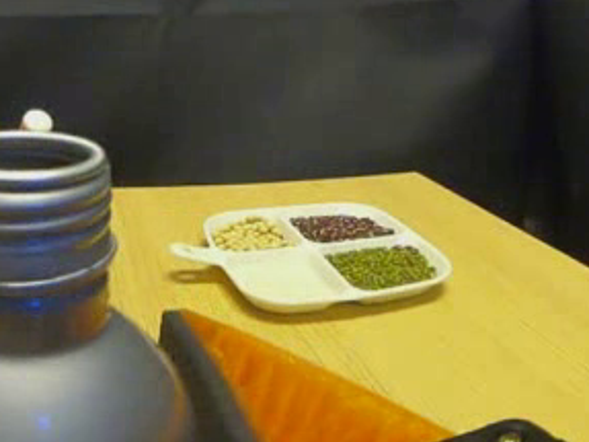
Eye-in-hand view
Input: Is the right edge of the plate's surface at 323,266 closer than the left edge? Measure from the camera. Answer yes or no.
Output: no
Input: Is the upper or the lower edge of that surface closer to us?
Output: lower
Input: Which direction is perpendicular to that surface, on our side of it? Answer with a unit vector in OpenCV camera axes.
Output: x=0.09, y=-0.91, z=-0.41
